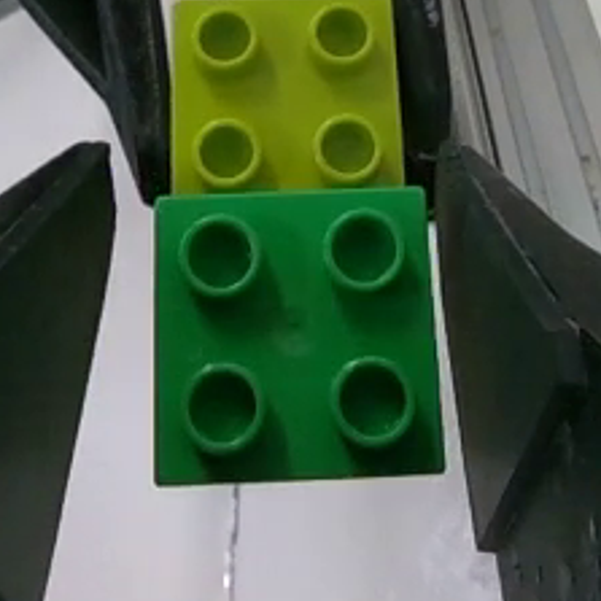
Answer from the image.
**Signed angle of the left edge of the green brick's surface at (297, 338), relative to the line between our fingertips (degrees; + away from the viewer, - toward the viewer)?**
-2

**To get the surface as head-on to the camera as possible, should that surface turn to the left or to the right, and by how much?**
Turn it 1 degree left

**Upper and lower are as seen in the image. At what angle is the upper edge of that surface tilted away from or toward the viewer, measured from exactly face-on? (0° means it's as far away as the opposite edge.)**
6 degrees away

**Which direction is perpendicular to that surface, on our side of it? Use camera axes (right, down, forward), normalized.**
x=0.01, y=-0.13, z=-0.99

